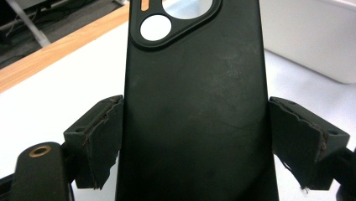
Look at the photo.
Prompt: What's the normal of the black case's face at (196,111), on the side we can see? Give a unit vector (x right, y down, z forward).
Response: x=-0.01, y=-0.18, z=-0.98

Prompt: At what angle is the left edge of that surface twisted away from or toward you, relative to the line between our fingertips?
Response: 1 degree away

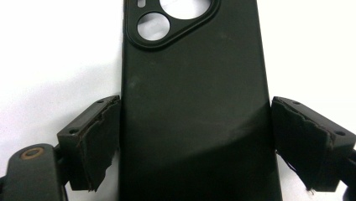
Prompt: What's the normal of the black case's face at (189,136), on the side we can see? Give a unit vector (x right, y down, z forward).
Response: x=-0.06, y=-0.05, z=-1.00

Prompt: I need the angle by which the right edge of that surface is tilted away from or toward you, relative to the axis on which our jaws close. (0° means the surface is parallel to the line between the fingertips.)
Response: 3 degrees toward

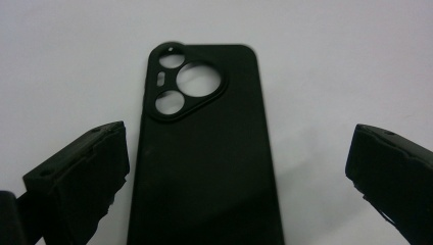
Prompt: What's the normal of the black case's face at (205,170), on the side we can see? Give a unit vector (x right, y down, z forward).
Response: x=0.03, y=-0.41, z=-0.91

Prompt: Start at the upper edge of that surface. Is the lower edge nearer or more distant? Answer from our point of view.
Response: nearer

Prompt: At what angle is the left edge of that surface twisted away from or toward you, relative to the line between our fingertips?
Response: 2 degrees toward

